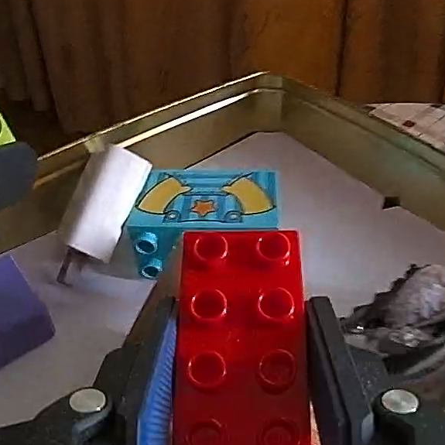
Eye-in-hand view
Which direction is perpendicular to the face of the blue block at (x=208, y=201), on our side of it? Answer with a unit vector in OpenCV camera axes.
x=-0.04, y=-0.71, z=-0.70
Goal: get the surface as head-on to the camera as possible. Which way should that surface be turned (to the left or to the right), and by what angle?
Turn it right by 5°.
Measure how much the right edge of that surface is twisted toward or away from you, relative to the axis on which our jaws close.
Toward by 1°.
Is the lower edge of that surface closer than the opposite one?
Yes.
